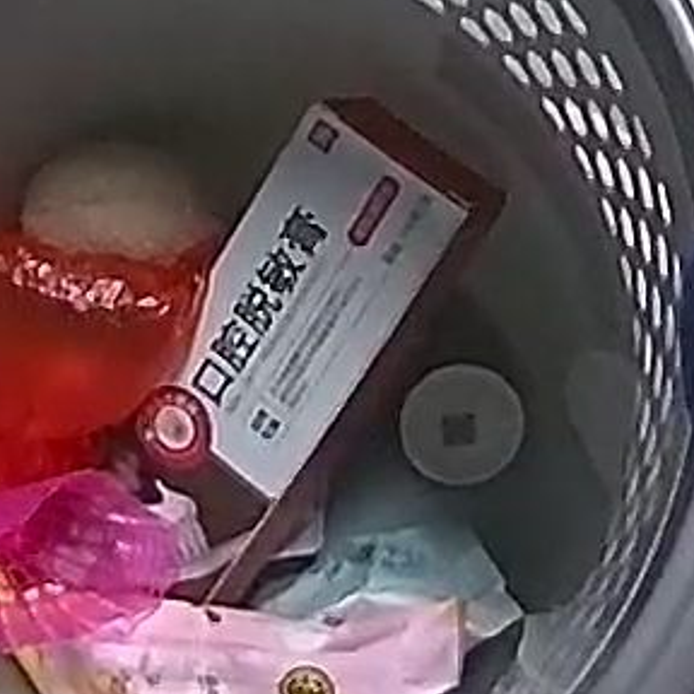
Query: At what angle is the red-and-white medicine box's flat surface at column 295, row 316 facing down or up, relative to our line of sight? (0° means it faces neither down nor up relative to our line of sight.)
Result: down by 12°
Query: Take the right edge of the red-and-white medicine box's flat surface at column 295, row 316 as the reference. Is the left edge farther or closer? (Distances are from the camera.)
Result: farther
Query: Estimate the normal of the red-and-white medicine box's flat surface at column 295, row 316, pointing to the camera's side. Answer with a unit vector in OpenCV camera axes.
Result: (-0.39, 0.21, -0.90)
